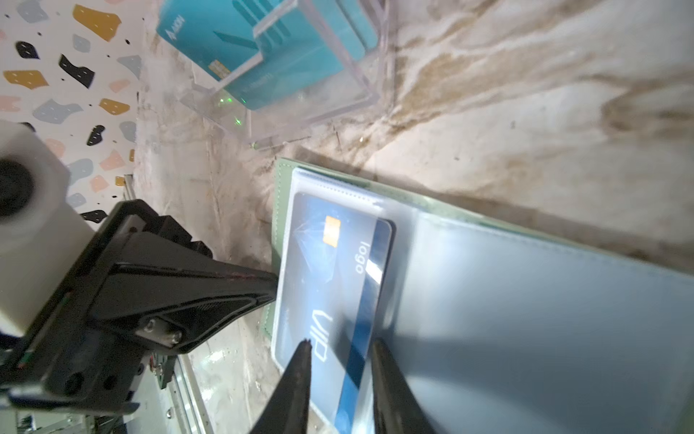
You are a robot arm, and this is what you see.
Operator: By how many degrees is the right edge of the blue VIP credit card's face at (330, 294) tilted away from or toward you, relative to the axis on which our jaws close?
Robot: 43° toward
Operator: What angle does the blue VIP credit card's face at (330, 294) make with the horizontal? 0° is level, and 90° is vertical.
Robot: 1°
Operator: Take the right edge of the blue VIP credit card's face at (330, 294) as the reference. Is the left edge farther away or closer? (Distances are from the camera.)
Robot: farther away
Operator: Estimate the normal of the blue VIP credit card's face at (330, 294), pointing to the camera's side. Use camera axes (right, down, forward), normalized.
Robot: [-0.66, 0.03, -0.75]
